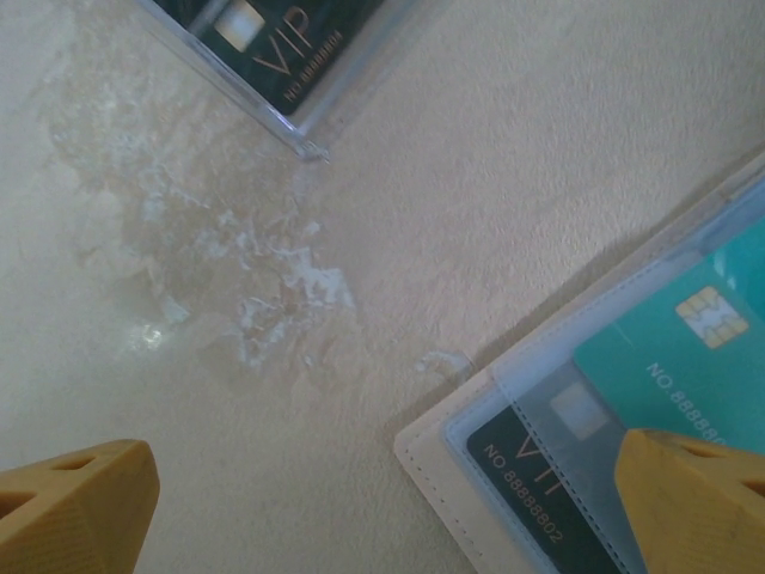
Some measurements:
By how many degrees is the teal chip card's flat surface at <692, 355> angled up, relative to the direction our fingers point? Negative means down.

35

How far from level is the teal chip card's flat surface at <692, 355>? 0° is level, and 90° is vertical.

4 degrees

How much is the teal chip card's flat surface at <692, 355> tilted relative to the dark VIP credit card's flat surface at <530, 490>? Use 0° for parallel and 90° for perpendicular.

1 degree

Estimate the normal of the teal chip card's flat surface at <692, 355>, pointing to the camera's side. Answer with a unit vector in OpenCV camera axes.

[-0.35, -0.14, -0.93]

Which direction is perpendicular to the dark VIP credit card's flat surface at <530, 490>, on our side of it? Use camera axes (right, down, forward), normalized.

[-0.36, -0.15, -0.92]

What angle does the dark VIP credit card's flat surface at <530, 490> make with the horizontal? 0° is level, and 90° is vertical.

5 degrees

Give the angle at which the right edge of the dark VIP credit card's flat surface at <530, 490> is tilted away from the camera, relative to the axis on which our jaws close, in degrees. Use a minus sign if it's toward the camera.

-21

